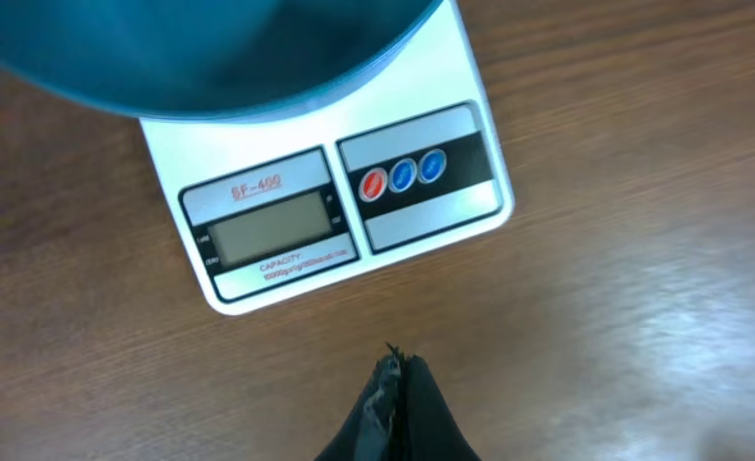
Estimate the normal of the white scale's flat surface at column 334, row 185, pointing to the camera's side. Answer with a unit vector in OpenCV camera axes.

[0.05, 0.10, -0.99]

